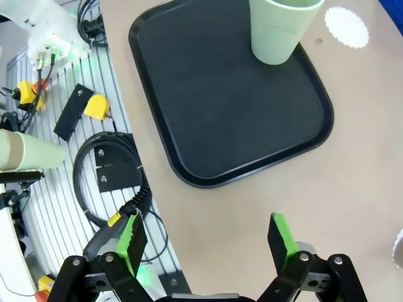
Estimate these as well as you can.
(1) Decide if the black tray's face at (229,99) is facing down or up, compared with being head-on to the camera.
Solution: up
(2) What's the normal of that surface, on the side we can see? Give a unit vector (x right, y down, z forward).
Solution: [-0.14, -0.09, -0.99]
